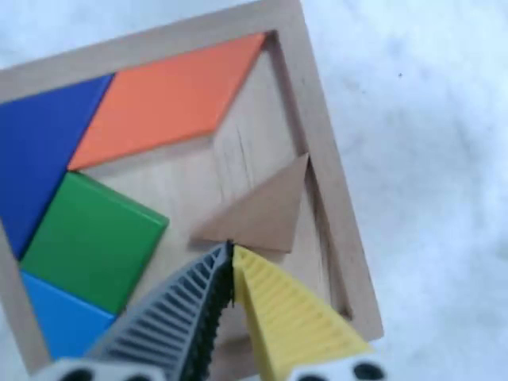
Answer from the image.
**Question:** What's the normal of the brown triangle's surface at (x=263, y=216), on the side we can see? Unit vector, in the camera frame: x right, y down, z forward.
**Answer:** x=0.03, y=0.06, z=-1.00

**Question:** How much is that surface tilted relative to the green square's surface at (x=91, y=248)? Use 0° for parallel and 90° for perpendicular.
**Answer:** 4°

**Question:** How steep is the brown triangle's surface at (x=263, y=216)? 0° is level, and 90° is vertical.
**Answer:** 2°

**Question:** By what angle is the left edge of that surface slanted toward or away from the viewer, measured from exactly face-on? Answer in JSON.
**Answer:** {"direction": "toward", "degrees": 3}

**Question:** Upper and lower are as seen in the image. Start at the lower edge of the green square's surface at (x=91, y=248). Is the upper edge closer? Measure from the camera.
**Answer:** yes

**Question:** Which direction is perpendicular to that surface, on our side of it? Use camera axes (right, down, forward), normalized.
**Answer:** x=0.07, y=0.10, z=-0.99

